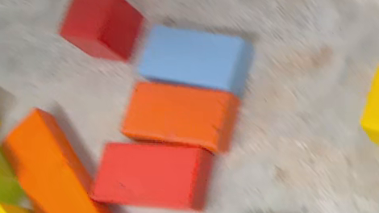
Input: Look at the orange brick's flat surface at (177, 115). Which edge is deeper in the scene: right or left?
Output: the left edge
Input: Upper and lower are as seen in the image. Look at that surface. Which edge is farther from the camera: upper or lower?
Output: the upper edge
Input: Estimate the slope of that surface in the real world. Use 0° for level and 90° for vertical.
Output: 1 deg
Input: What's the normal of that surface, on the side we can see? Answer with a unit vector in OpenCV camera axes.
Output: (-0.50, -0.32, -0.80)
